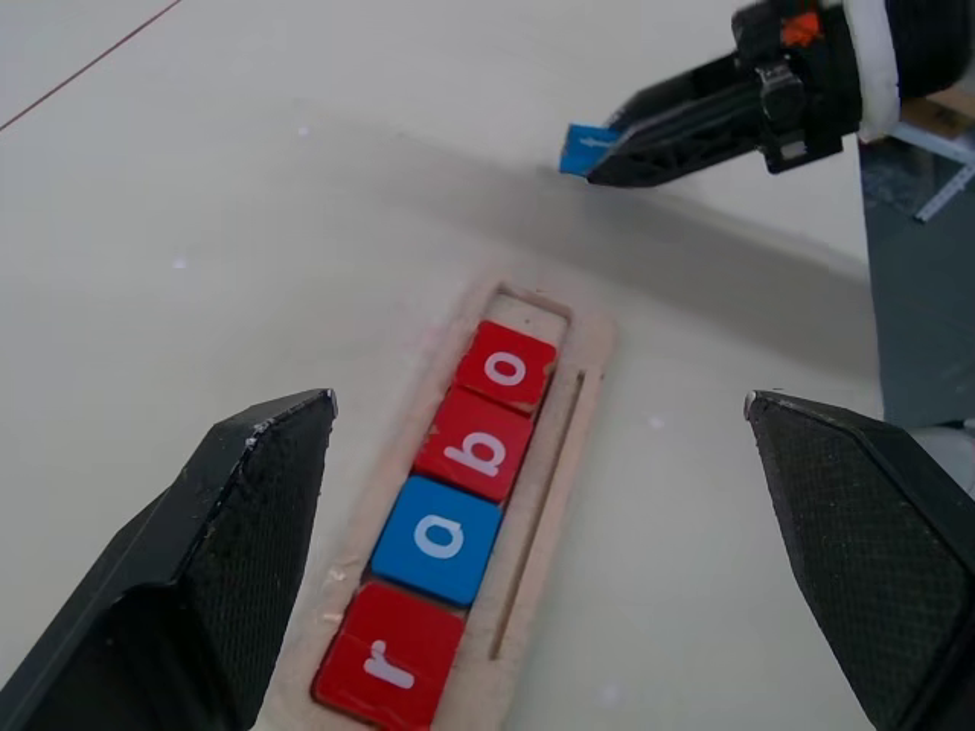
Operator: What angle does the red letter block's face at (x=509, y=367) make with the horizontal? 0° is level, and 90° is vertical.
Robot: 3 deg
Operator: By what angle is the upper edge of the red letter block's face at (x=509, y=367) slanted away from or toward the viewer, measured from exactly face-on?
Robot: away by 33 deg
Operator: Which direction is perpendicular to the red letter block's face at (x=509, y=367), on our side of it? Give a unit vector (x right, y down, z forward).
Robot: x=0.16, y=-0.54, z=-0.82
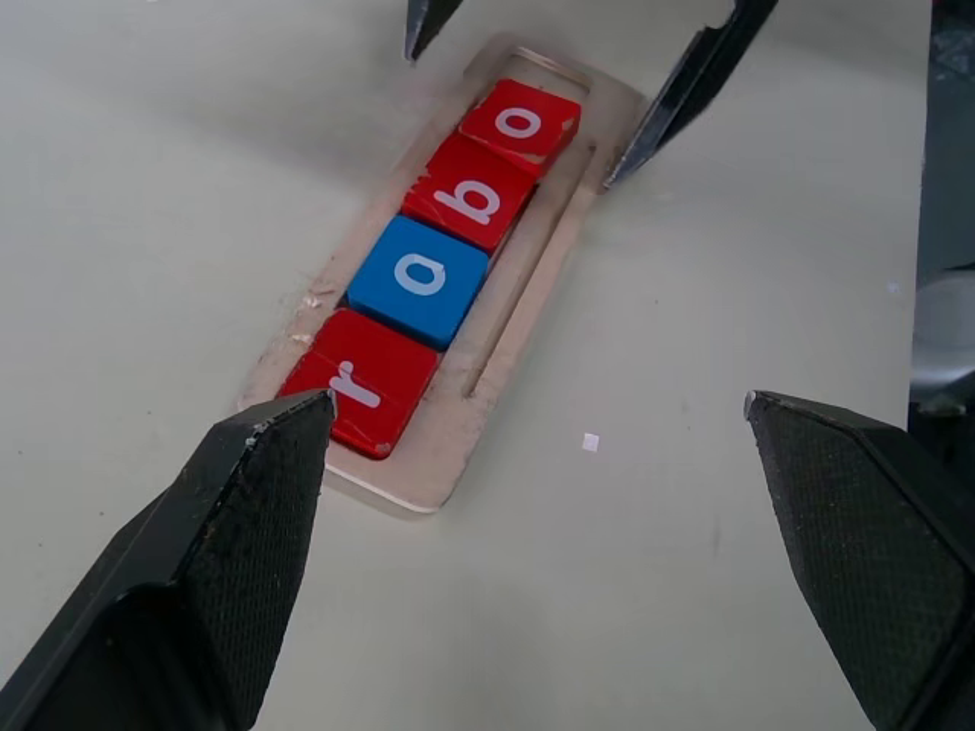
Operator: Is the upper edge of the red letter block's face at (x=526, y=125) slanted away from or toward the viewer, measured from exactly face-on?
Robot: away
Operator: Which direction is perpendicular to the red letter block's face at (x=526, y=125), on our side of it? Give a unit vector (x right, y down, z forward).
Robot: x=0.14, y=-0.40, z=-0.91
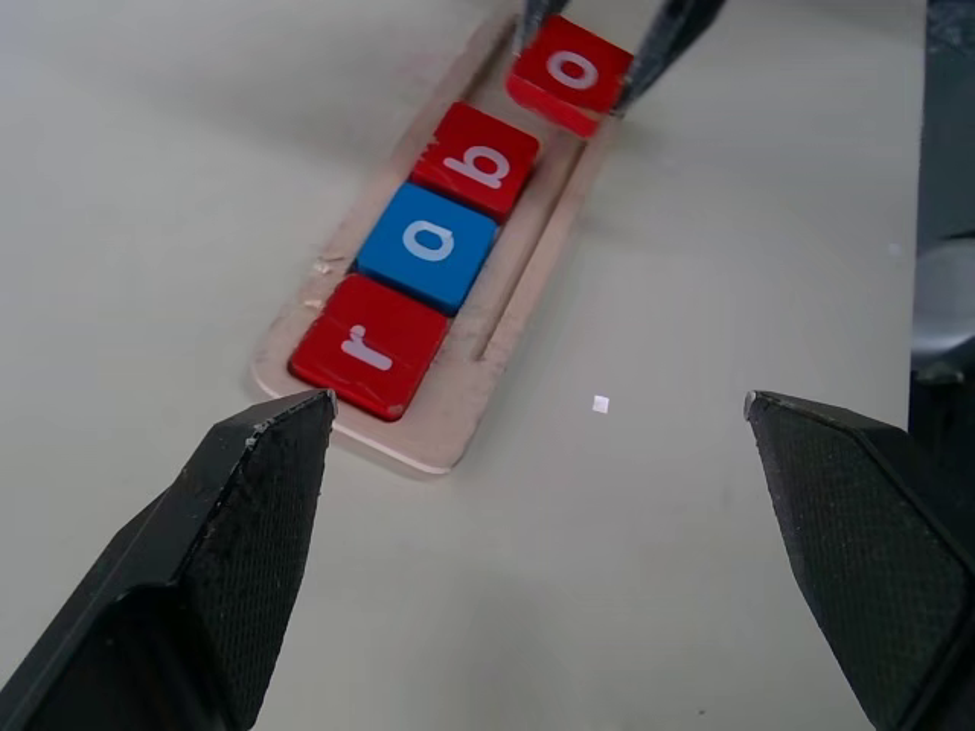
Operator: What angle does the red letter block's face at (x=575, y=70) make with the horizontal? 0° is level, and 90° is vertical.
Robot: 5 deg
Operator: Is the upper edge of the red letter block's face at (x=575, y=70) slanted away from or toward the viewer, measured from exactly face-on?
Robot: away
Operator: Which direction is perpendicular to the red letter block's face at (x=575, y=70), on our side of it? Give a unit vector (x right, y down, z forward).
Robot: x=0.16, y=-0.28, z=-0.95
